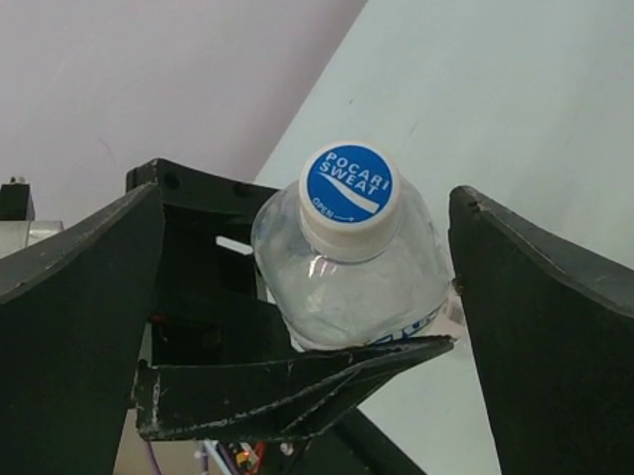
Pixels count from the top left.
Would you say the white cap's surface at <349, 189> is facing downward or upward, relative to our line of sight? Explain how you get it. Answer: Normal (right, down, forward): (-0.04, -0.30, -0.95)
Result: Up
